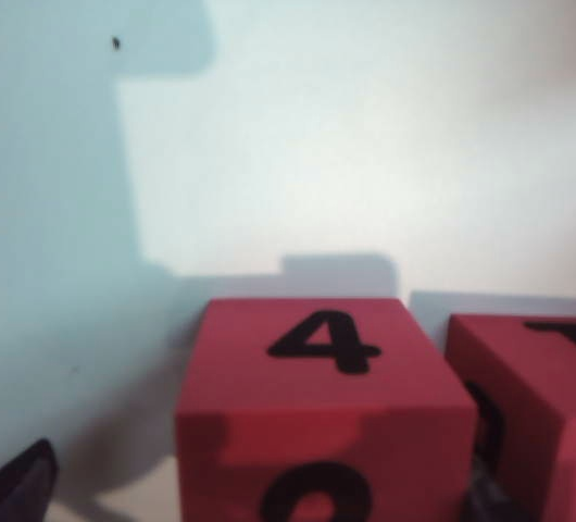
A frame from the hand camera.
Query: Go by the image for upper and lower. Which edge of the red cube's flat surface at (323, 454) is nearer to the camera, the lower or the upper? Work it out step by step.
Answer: Normal (right, down, forward): [0.06, 0.25, -0.97]
Result: upper
